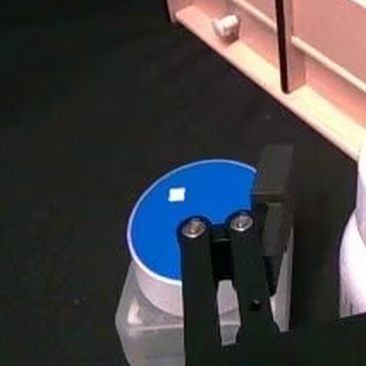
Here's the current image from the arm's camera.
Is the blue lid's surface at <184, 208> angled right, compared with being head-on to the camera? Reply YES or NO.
NO
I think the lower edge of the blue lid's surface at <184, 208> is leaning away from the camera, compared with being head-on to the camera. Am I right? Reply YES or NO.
NO
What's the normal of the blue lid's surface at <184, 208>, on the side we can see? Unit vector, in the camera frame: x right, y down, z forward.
x=-0.15, y=-0.65, z=-0.74
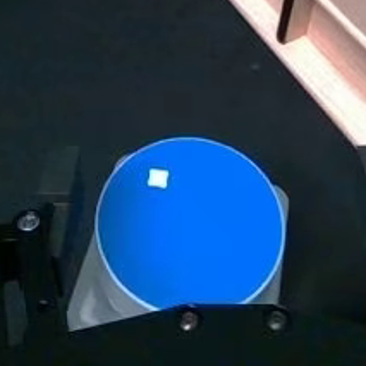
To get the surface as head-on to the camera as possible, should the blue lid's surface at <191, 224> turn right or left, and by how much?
Turn it 3° left.
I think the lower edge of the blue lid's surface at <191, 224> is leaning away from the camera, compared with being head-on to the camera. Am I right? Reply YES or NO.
NO
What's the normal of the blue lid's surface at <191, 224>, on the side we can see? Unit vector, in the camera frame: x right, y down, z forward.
x=0.03, y=-0.49, z=-0.87
